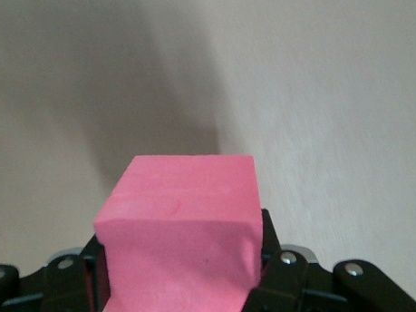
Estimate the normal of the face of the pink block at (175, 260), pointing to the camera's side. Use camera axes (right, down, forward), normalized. (-0.08, 0.33, -0.94)
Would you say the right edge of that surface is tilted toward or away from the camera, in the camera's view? Toward the camera
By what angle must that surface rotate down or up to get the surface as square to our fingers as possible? Turn it 3° up
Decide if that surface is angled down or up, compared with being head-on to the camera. Down
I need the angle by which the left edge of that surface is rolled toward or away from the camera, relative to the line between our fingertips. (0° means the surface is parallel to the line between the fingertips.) 4° away from the camera
